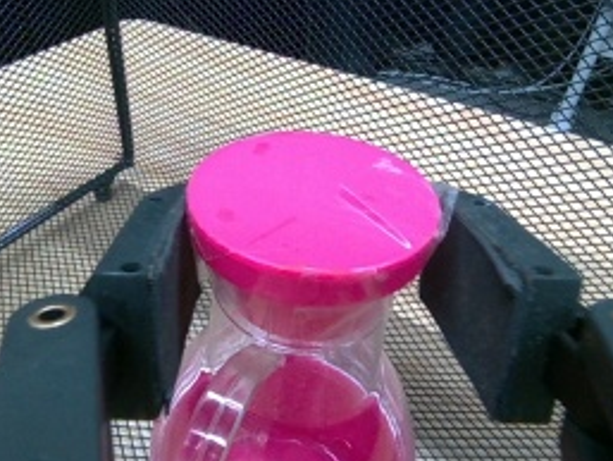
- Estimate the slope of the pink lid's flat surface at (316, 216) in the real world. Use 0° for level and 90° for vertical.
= 4°
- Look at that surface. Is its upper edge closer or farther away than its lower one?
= farther away
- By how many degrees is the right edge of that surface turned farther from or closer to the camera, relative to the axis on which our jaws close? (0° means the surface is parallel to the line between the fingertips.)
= 2° farther from the camera
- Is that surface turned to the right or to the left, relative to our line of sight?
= to the right
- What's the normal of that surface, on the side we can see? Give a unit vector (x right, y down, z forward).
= (0.09, -0.79, -0.61)
